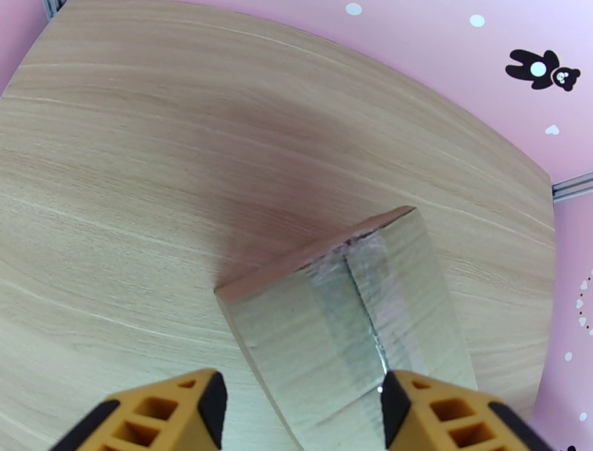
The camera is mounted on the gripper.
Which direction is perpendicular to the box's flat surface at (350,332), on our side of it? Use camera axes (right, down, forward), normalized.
(0.31, -0.15, -0.94)
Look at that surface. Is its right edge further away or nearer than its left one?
further away
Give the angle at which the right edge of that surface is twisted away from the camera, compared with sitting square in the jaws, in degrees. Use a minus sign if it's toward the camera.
18
